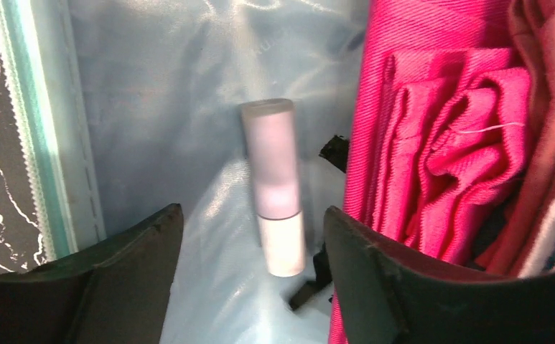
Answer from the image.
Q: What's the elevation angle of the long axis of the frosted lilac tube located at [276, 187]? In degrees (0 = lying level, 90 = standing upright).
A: 0°
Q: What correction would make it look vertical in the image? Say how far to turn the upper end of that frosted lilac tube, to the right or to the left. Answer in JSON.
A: {"turn": "right", "degrees": 6}
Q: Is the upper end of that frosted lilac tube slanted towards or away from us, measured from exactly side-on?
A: towards
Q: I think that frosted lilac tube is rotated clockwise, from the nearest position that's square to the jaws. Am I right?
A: no
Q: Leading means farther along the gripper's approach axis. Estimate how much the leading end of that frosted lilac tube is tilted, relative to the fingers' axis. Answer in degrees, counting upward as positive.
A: 60
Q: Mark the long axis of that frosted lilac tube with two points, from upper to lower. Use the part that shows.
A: [266, 99] and [286, 276]
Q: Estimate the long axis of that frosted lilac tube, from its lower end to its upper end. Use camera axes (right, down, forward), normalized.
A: (-0.10, -0.93, -0.35)
